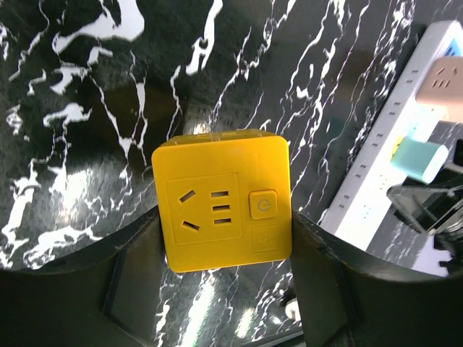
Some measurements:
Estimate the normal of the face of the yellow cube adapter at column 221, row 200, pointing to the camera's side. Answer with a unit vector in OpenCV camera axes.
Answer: (0.07, 0.21, -0.98)
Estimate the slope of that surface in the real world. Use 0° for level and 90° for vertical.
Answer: 34 degrees
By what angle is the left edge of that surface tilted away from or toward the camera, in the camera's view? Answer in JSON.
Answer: {"direction": "toward", "degrees": 2}
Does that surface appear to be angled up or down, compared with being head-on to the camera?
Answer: down
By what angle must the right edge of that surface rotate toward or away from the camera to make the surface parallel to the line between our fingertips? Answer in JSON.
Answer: {"turn": "toward", "degrees": 4}
